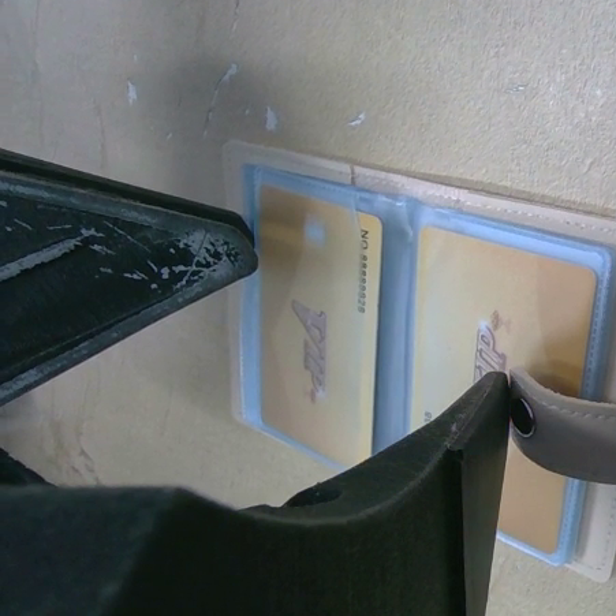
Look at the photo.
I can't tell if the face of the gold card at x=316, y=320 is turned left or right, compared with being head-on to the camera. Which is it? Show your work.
Normal (right, down, forward): (-0.76, 0.24, -0.60)
Result: Left.
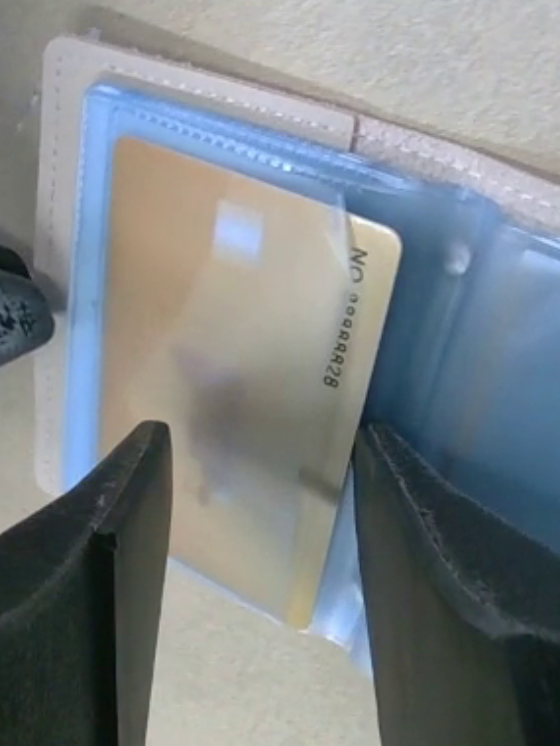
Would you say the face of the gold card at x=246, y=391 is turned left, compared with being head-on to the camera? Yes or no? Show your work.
Normal (right, down, forward): (-0.50, 0.41, -0.76)
Result: Yes.
